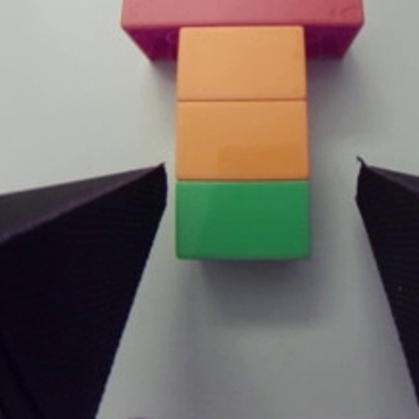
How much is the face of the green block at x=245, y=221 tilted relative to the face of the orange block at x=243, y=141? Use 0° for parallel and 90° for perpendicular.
4 degrees
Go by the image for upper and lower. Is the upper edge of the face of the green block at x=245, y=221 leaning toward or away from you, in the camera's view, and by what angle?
7 degrees toward me
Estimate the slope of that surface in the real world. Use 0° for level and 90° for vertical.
2 degrees
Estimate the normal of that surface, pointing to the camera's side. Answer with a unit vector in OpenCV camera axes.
x=-0.10, y=0.10, z=-0.99
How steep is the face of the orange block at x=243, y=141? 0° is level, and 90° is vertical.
2 degrees
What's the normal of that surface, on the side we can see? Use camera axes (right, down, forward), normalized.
x=-0.10, y=0.03, z=-0.99
